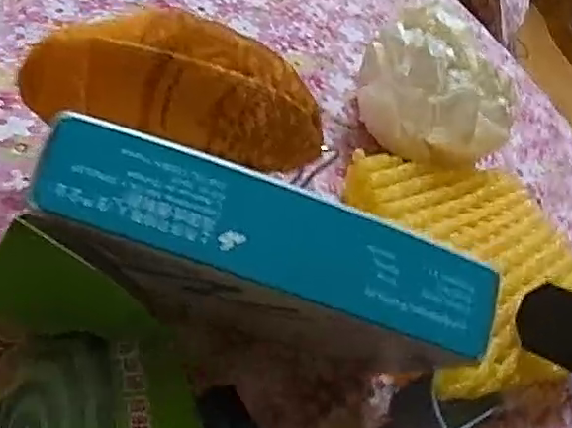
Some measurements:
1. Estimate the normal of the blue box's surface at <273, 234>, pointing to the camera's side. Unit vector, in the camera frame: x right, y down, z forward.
[0.31, -0.29, -0.91]
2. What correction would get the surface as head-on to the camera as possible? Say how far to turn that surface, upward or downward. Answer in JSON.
{"turn": "down", "degrees": 16}
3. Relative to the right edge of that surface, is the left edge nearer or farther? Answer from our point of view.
Nearer
